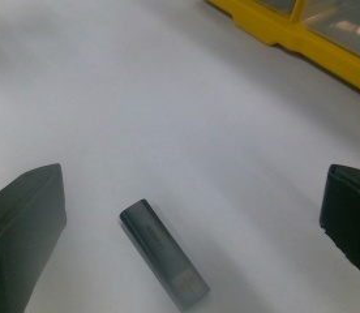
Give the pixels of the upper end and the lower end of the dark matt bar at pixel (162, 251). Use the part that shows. (131, 205) and (196, 302)
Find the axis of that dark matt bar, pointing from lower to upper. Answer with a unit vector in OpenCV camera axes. (-0.59, -0.71, 0.39)
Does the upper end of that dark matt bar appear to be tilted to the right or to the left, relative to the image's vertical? left
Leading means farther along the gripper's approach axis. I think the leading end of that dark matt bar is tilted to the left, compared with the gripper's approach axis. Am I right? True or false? true
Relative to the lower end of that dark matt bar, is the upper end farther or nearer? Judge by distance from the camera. farther
